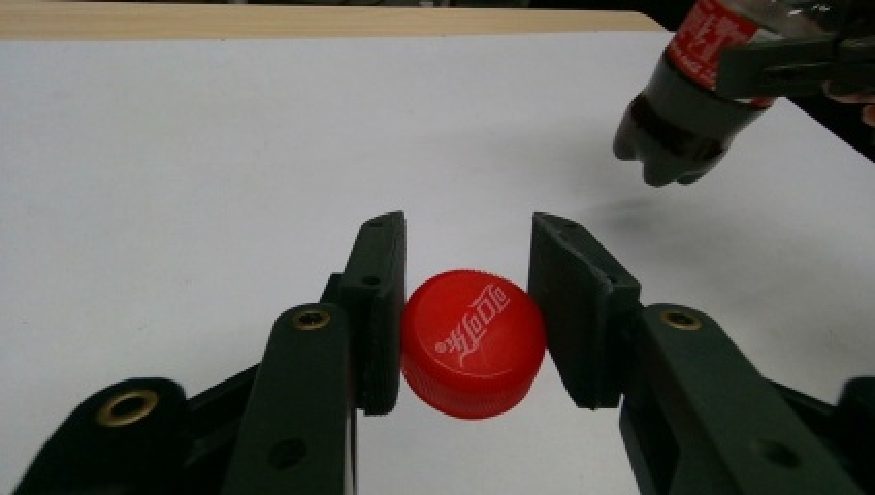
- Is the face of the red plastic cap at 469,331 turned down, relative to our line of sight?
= No
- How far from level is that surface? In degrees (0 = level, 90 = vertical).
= 7 deg
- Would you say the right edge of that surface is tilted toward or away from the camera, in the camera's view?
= Away
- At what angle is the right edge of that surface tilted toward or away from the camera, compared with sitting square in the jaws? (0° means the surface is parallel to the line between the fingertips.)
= 5 deg away
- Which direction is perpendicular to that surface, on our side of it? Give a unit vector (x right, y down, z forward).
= x=0.10, y=-0.59, z=-0.80
